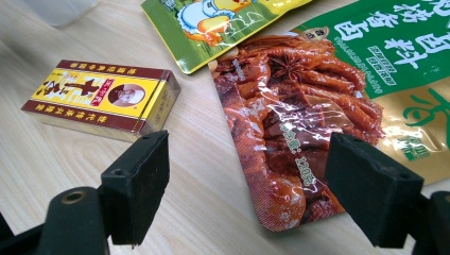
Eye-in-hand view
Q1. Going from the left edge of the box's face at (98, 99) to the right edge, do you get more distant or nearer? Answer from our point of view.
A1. Nearer

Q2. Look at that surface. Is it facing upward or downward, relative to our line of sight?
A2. Upward

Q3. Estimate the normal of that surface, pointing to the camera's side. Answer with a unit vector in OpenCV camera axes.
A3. [-0.18, -0.50, -0.85]

